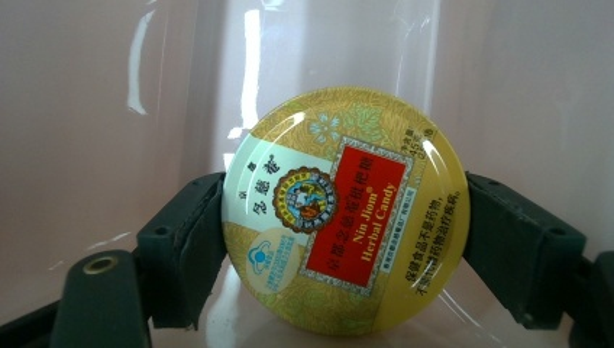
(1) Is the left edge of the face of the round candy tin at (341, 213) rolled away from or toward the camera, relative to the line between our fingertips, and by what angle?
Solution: away from the camera by 1 deg
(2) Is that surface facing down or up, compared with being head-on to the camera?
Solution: down
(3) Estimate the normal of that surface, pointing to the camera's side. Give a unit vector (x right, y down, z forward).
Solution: (-0.02, 0.08, -1.00)
